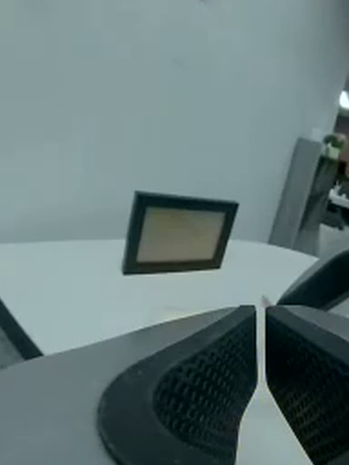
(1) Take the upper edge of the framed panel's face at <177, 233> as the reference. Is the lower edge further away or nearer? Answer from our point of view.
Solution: Further away.
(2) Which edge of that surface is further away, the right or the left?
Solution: Right.
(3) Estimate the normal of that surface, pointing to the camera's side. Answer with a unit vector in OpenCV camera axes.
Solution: [0.39, 0.42, -0.82]
